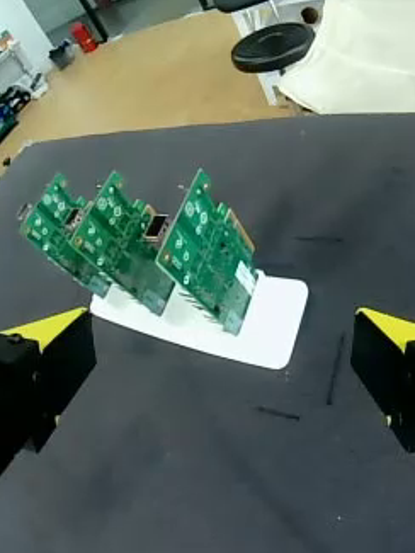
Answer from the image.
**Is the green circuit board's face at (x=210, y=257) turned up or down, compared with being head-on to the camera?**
down

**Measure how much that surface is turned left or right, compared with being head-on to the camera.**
57° right

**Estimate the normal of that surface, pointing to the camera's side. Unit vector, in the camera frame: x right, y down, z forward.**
x=0.82, y=0.22, z=-0.53

